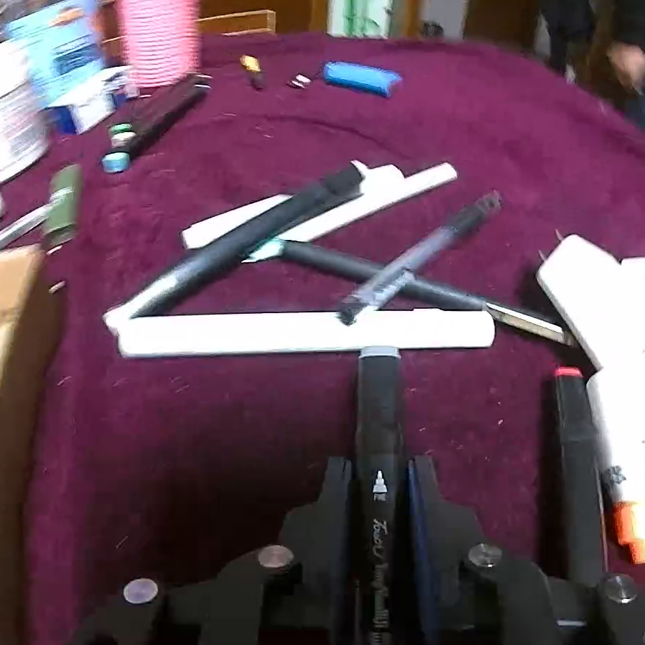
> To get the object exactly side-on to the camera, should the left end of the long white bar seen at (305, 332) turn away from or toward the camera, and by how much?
turn it toward the camera by 2 deg
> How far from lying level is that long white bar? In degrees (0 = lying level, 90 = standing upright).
1 deg
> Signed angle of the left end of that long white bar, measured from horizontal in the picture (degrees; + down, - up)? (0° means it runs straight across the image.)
2
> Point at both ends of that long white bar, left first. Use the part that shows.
(118, 339) and (494, 328)
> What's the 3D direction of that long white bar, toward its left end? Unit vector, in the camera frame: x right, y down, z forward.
(-1.00, 0.02, -0.01)
